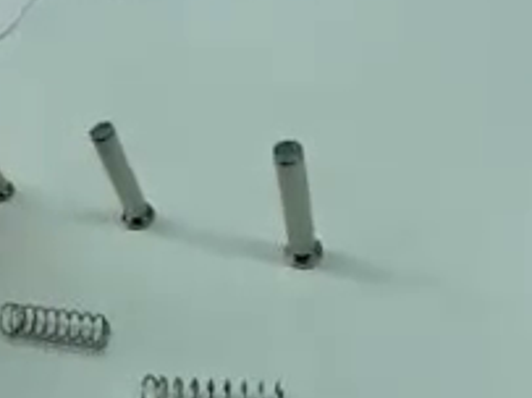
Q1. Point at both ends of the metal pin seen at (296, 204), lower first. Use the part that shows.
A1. (306, 268) and (285, 141)

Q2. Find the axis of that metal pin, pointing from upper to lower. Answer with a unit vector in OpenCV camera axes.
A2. x=0.16, y=0.73, z=0.67

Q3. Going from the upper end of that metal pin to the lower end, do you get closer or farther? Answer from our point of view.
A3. Farther

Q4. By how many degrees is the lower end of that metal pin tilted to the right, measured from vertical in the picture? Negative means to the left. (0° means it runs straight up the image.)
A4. 10

